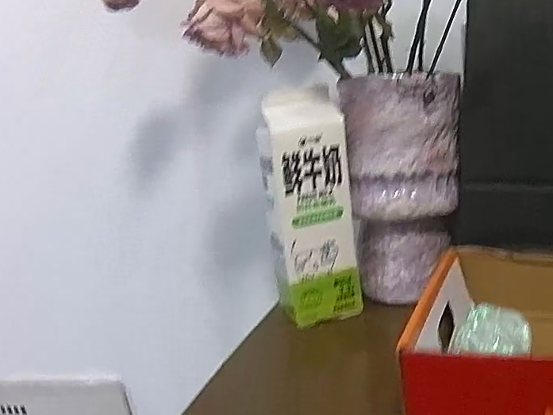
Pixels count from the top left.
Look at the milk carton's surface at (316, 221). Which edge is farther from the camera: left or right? Right.
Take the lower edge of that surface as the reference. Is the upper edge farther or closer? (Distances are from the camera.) Closer.
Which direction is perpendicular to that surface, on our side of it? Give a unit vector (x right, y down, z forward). x=0.23, y=0.13, z=-0.97
